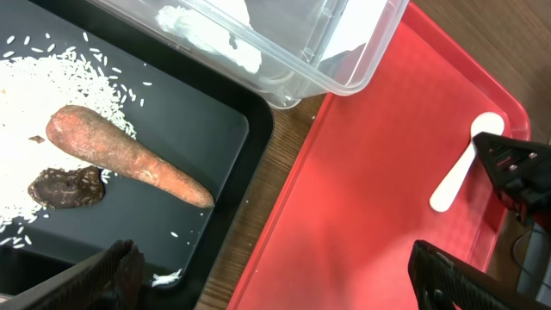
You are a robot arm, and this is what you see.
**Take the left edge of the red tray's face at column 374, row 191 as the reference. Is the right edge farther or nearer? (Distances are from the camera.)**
farther

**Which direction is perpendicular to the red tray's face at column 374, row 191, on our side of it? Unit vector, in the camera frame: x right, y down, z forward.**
(0.34, 0.02, -0.94)

